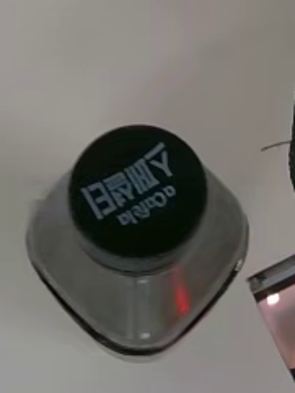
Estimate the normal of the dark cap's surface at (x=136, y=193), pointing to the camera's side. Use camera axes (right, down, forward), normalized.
[0.01, -0.26, -0.97]
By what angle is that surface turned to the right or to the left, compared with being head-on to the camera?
0 deg
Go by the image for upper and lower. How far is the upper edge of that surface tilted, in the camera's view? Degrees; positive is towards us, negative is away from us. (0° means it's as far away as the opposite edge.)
-15
